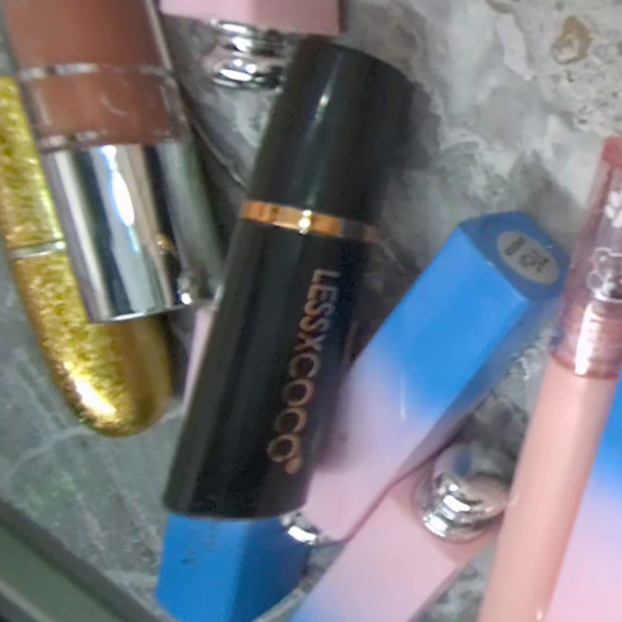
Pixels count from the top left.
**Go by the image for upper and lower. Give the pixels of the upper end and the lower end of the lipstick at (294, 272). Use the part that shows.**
(354, 50) and (229, 518)

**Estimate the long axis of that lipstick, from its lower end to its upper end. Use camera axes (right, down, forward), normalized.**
(0.19, -0.96, -0.21)

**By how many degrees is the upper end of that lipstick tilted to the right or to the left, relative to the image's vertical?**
To the right by 15°

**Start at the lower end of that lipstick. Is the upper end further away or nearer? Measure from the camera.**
Nearer

